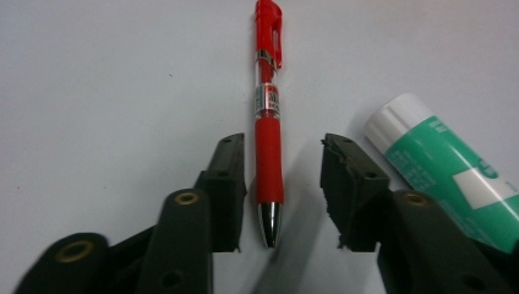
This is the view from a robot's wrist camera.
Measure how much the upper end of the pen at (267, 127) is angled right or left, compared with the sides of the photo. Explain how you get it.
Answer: Ends: upper (265, 0); lower (269, 246)
Result: 1 degree left
